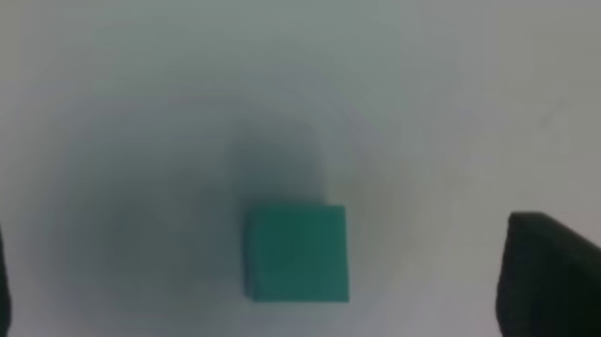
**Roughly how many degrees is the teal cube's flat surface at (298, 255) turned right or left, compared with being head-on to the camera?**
9° right

